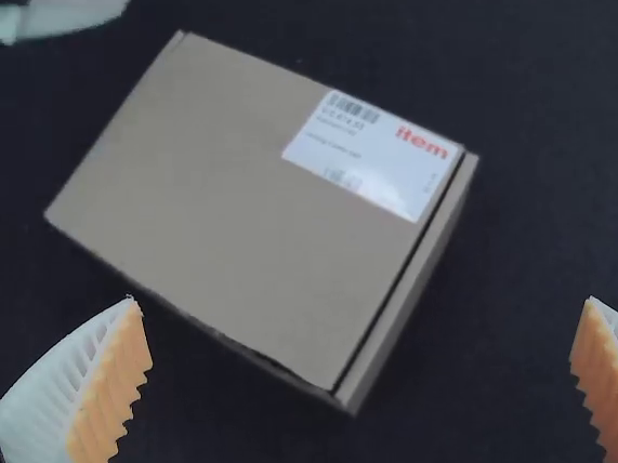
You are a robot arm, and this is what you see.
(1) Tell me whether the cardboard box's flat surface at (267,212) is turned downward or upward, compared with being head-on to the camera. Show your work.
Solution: Normal (right, down, forward): x=-0.14, y=-0.37, z=-0.92
Result: up
